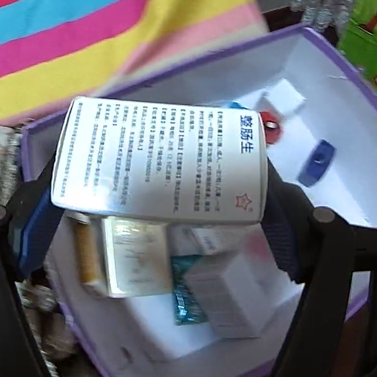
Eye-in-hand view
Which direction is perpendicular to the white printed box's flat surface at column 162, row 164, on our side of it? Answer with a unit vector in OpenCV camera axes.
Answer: (0.04, -0.14, -0.99)
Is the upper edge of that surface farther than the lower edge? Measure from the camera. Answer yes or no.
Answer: yes
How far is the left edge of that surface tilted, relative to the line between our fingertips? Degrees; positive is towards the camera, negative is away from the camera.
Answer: -3
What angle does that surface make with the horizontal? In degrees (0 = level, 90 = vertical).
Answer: 7°
